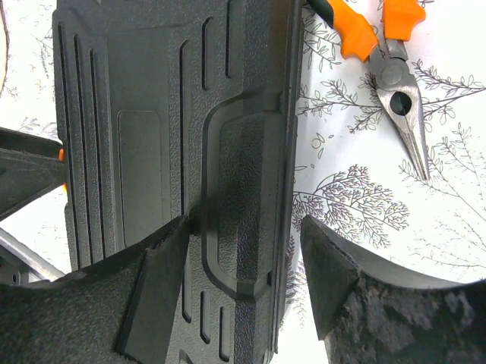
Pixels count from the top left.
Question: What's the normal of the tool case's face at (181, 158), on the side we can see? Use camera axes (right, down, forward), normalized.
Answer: [-0.42, 0.16, -0.89]

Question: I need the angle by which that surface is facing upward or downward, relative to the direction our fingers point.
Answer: 40 degrees up

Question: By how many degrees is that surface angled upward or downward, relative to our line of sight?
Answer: 7 degrees down

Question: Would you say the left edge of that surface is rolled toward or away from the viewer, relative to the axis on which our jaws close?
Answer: Away

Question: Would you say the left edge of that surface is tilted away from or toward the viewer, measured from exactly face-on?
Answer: Away

